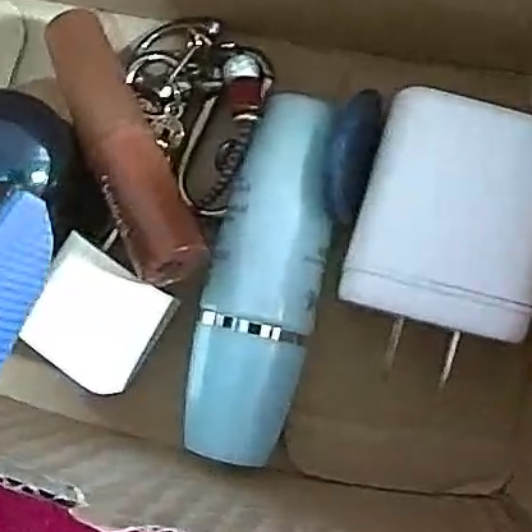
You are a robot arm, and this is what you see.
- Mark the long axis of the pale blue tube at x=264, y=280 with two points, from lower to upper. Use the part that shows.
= x=231, y=463 and x=299, y=94
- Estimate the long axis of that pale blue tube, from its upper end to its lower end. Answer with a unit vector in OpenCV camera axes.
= (-0.19, 0.98, -0.07)
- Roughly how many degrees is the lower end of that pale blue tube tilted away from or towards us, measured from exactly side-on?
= Towards by 3 deg.
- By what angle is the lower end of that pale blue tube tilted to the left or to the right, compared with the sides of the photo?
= Left by 10 deg.
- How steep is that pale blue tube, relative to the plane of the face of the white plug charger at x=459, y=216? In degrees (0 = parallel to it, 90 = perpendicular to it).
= 3 deg.
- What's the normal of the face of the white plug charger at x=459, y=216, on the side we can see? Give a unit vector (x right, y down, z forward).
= (-0.15, -0.05, -0.99)
